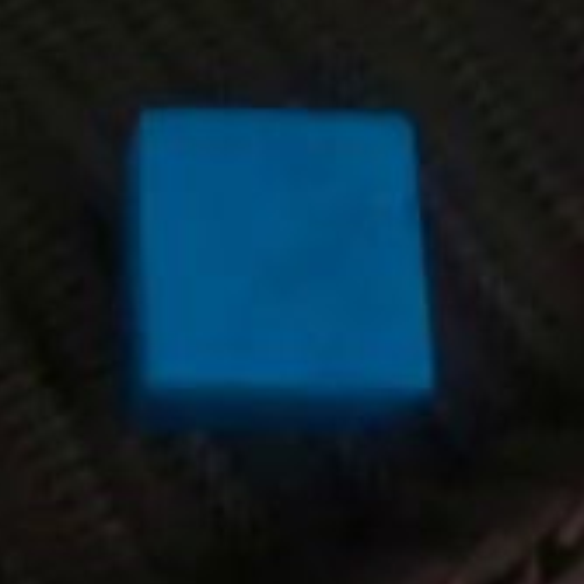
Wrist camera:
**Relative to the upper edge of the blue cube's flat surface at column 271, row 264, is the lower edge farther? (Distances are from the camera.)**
nope

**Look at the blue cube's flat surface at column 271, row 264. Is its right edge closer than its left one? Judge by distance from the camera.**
nope

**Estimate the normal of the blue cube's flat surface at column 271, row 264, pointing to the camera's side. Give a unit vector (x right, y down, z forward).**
x=0.15, y=-0.23, z=-0.96

